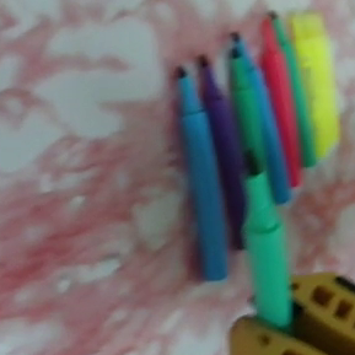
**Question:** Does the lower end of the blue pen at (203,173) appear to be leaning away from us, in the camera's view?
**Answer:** Yes.

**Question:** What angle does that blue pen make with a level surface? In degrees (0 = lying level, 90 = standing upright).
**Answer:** 0°.

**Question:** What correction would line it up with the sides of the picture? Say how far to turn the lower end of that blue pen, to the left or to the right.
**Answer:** Turn it 9° left.

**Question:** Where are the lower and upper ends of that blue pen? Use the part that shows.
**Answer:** (215,281) and (182,67)

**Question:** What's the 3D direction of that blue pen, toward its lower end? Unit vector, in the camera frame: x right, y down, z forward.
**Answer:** x=0.16, y=0.97, z=0.20

